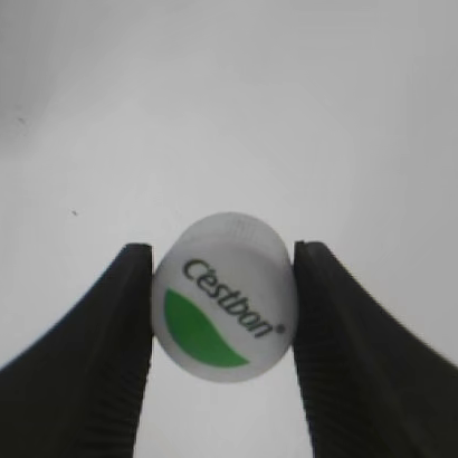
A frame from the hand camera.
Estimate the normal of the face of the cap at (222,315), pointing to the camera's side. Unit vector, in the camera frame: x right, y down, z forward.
[-0.06, 0.20, -0.98]

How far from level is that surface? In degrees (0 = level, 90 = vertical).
7 degrees

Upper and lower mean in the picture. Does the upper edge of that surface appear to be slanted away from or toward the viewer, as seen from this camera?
toward

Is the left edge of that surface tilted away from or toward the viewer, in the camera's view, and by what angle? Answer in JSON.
{"direction": "away", "degrees": 4}

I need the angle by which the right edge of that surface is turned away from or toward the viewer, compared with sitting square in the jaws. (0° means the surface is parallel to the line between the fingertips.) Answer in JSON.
{"direction": "toward", "degrees": 5}

